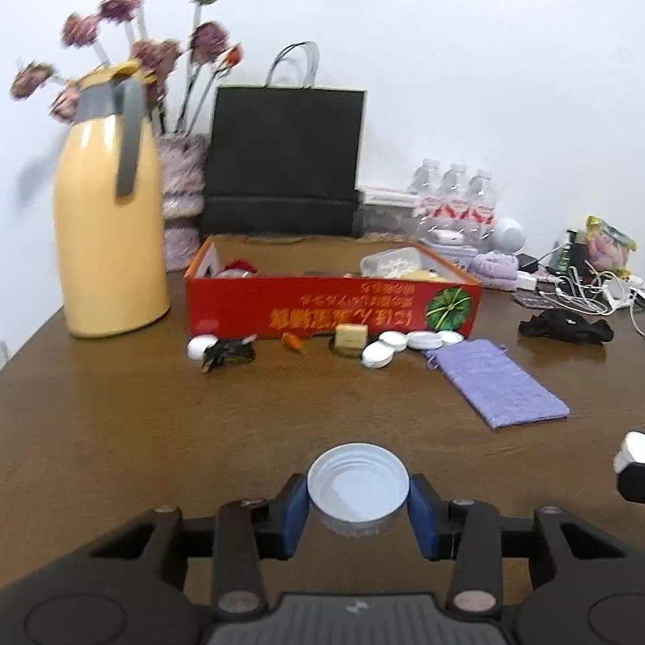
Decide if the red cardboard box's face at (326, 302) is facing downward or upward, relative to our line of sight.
Down

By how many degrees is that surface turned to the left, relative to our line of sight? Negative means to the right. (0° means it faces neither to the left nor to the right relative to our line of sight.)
-10

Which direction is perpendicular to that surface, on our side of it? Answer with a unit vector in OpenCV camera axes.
x=0.16, y=0.40, z=-0.90

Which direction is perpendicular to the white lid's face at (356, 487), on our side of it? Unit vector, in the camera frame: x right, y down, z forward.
x=-0.05, y=-0.81, z=-0.59

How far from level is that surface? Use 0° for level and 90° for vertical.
15 degrees

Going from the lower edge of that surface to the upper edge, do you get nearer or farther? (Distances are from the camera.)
Farther

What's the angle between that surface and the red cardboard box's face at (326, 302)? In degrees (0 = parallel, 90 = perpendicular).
79 degrees

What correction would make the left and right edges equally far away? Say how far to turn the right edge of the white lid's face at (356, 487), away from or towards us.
0 degrees

